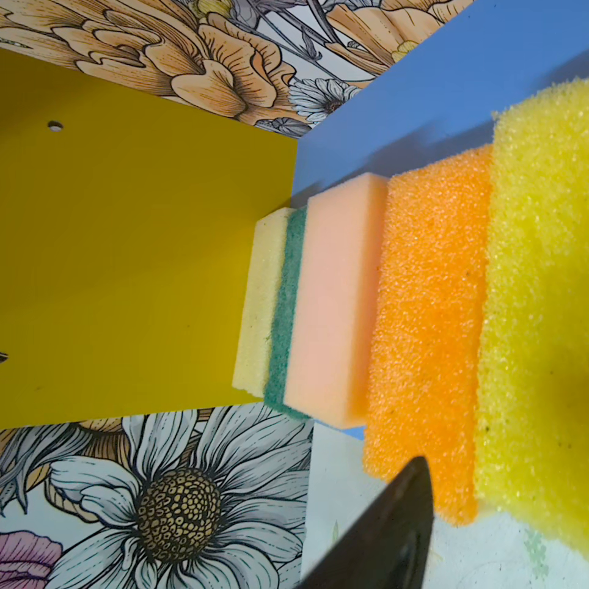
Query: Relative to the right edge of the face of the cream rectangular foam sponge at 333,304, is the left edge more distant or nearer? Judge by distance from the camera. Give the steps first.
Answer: Normal (right, down, forward): x=-0.95, y=-0.09, z=-0.31
Result: more distant
